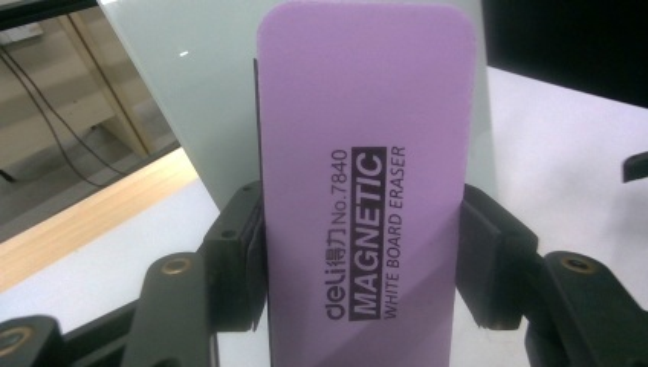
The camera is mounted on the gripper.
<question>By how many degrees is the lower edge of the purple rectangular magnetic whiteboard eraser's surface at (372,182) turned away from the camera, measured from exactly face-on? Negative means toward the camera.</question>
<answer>11</answer>
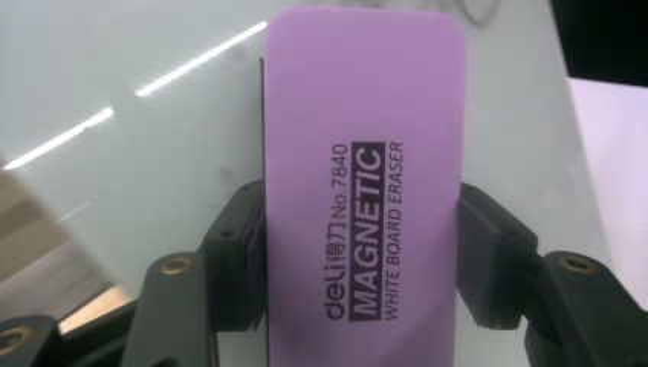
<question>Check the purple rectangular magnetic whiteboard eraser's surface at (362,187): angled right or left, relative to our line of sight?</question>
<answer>right</answer>
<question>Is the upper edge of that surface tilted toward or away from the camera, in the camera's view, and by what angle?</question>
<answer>toward by 5 degrees</answer>
